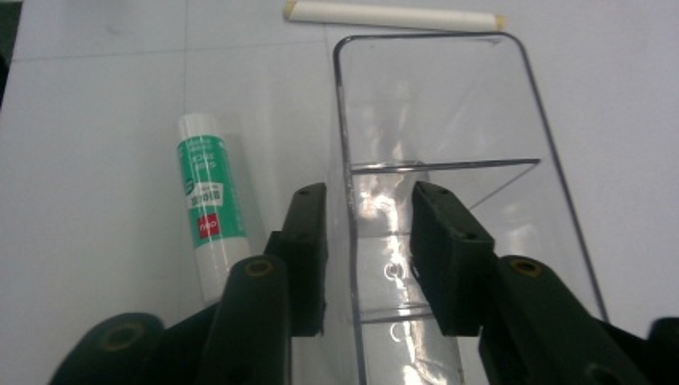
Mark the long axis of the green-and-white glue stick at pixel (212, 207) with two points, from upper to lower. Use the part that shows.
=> (198, 114) and (226, 299)
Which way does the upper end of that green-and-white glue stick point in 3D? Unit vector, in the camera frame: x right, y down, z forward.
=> [-0.25, -0.92, 0.29]
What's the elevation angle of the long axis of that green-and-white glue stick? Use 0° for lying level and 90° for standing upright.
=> 0°.
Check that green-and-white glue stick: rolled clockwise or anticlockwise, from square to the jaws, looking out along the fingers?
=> Anticlockwise.
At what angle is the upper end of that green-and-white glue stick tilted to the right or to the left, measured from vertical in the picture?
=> 8° left.
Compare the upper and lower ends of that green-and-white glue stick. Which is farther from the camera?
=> Upper.
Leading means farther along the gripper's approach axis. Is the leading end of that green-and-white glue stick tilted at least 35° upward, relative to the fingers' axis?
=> Yes.
